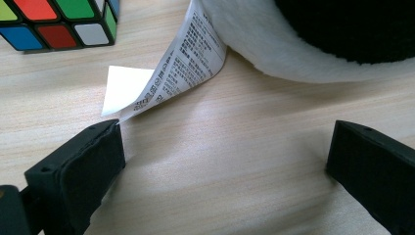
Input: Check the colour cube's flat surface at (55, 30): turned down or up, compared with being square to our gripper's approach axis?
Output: down
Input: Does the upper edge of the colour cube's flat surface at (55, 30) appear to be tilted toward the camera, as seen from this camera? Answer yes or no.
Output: yes
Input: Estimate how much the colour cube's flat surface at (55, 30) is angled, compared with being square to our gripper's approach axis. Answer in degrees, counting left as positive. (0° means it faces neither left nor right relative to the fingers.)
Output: -10
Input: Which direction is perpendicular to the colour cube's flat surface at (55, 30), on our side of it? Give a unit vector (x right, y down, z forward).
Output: [0.13, 0.88, -0.46]
